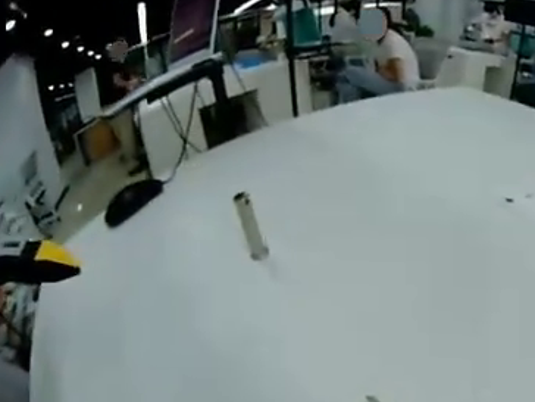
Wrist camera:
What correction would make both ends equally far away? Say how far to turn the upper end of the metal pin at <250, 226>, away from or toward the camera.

Turn it 32 degrees away from the camera

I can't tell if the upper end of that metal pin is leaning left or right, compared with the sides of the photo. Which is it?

Left

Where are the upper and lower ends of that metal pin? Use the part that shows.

<240, 193> and <261, 260>

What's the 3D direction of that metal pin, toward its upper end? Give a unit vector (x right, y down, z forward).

(-0.23, -0.85, -0.47)

